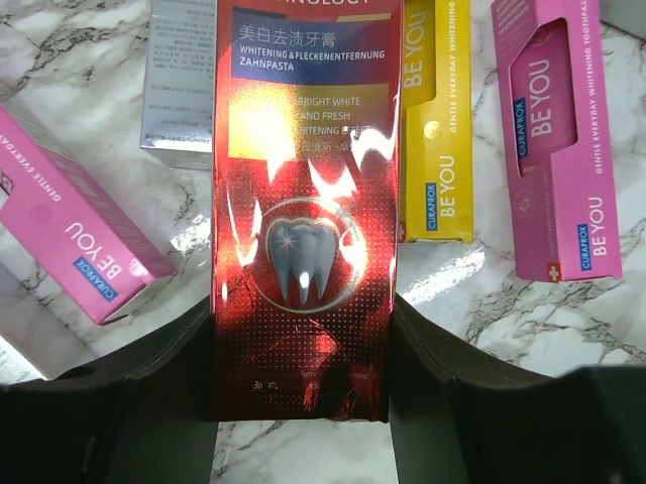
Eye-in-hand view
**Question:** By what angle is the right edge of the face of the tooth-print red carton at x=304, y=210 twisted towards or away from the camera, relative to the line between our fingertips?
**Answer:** 4 degrees away

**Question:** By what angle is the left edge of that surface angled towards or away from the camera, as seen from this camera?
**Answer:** 1 degree towards

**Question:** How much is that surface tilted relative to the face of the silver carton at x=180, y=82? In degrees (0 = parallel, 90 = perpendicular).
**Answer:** 2 degrees

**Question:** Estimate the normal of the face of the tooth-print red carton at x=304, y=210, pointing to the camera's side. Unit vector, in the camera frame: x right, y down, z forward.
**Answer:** x=0.06, y=-0.02, z=-1.00

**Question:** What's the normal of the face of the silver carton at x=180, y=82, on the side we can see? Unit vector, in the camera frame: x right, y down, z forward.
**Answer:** x=0.09, y=-0.01, z=-1.00

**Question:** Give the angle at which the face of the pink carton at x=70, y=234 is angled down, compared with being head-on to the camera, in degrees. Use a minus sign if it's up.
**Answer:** -2

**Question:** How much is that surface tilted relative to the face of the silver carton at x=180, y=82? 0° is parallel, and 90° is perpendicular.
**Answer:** 1 degree

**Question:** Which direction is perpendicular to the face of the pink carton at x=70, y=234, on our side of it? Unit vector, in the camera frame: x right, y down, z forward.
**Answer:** x=0.08, y=-0.02, z=-1.00

